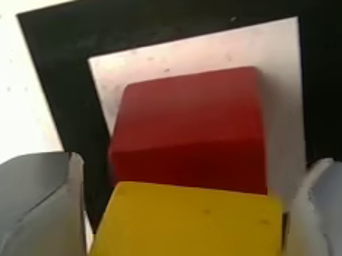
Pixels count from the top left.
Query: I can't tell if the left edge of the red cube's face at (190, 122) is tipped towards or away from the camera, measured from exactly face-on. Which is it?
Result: away from the camera
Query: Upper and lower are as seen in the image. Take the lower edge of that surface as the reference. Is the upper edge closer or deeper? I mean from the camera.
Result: deeper
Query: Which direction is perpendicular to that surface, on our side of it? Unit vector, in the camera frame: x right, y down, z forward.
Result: [-0.14, -0.84, -0.52]
